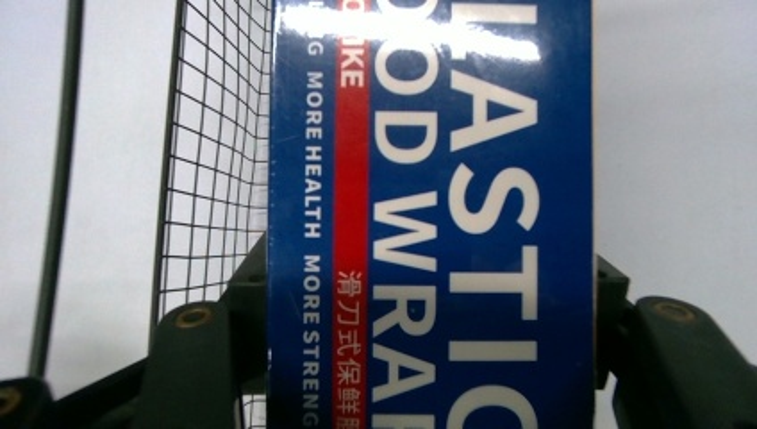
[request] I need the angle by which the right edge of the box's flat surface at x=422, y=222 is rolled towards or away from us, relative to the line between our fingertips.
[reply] towards by 1 deg
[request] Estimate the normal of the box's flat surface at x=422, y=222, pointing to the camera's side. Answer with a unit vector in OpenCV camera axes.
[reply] [-0.01, -0.01, -1.00]
